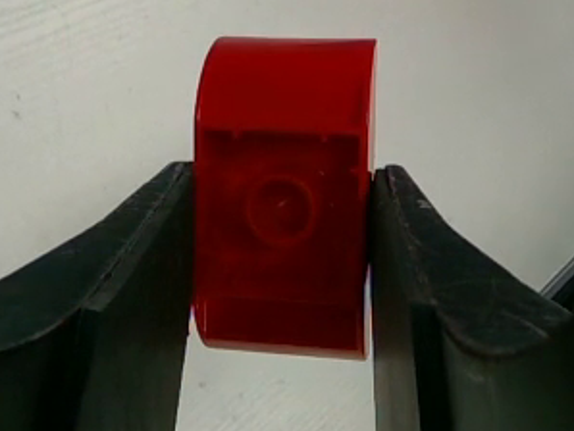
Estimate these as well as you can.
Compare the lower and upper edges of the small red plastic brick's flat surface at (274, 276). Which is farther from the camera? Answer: The lower edge.
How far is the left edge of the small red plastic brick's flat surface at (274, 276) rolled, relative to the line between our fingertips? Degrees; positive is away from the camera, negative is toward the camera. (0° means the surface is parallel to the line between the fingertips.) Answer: 7
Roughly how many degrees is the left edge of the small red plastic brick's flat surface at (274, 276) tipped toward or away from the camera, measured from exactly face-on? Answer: 10 degrees away from the camera.
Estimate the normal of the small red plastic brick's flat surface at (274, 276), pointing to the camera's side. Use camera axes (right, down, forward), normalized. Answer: [-0.14, 0.22, -0.97]
